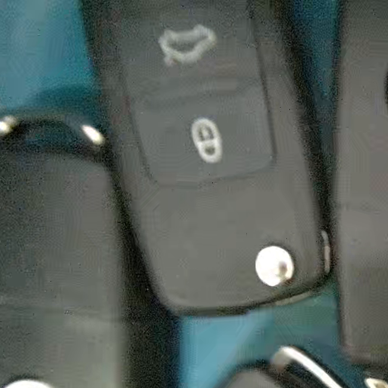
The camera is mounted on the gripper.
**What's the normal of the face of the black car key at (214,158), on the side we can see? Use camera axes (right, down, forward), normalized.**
x=-0.48, y=-0.13, z=-0.87

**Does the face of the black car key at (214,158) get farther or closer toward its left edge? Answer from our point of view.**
Farther.

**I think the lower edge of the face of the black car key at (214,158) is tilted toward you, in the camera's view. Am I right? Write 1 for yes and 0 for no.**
1

